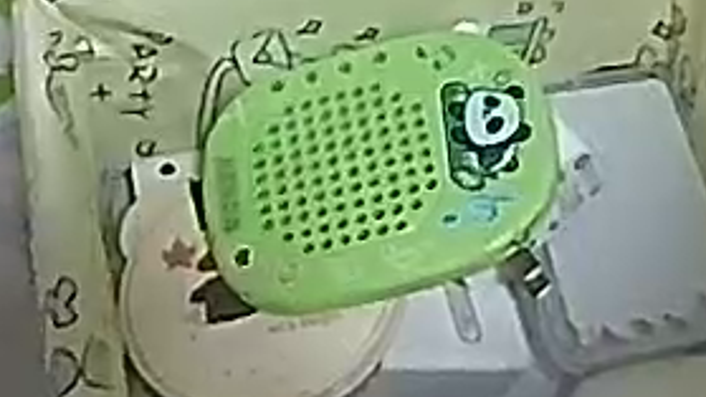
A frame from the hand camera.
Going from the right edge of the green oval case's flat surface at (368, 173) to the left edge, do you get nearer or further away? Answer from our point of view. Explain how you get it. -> Normal (right, down, forward): (-0.23, -0.46, -0.85)
Result: Further away.
